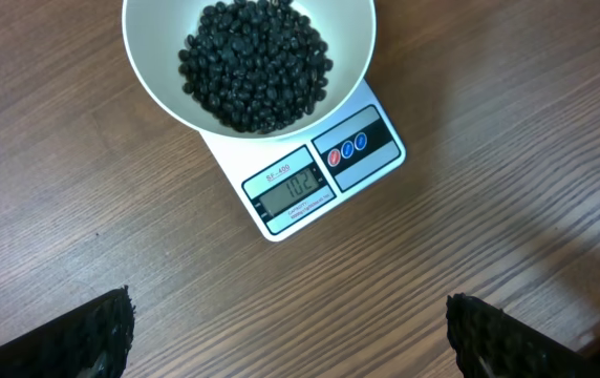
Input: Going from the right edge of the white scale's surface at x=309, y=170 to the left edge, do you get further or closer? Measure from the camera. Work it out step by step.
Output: Normal (right, down, forward): [0.13, 0.02, -0.99]
Result: Closer
